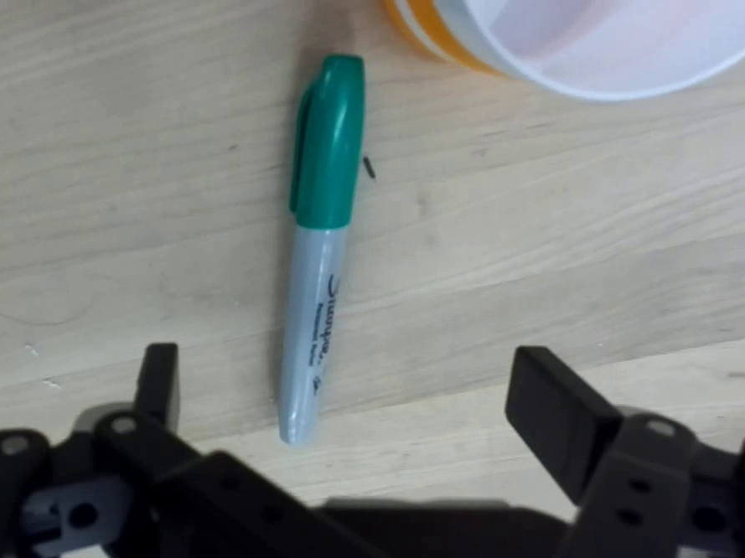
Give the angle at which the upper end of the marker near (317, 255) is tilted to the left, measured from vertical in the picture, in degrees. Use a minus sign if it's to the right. -6
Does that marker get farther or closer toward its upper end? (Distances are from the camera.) Closer.
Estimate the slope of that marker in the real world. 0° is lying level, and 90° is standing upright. 1°.
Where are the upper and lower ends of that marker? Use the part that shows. (339, 55) and (297, 444)
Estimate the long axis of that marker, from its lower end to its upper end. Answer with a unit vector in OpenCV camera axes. (0.13, -0.94, -0.32)
